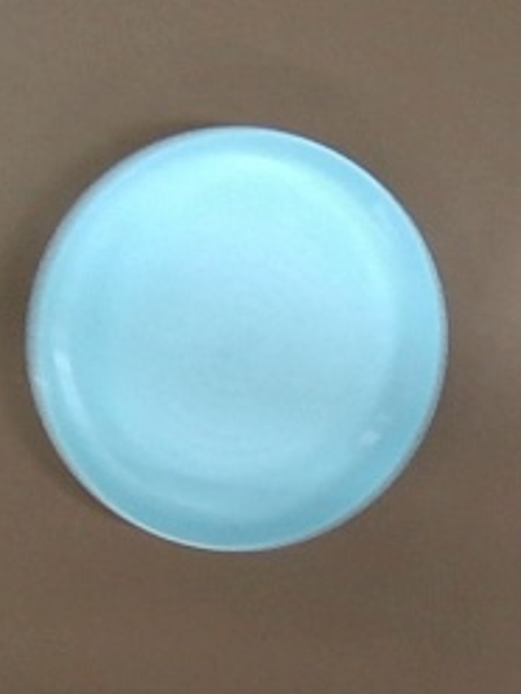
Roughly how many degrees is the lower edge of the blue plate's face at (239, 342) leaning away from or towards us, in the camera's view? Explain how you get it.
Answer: Normal (right, down, forward): (0.24, 0.15, -0.96)
Result: 9 deg away from us
